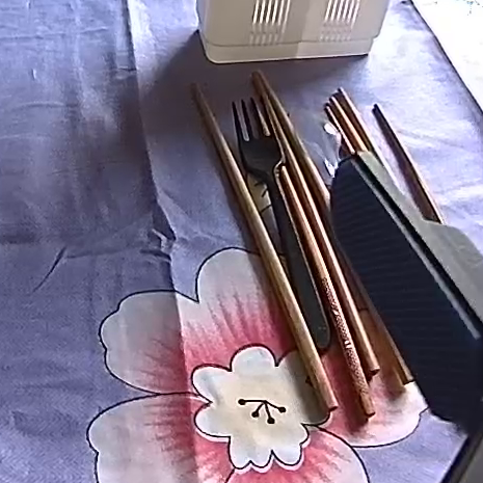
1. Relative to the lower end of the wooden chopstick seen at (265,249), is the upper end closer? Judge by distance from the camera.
no
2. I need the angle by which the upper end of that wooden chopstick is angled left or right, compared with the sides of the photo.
23 deg left
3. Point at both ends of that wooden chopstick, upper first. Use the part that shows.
(193,85) and (332,412)
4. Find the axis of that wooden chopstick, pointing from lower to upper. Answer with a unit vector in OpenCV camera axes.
(-0.33, -0.80, 0.50)
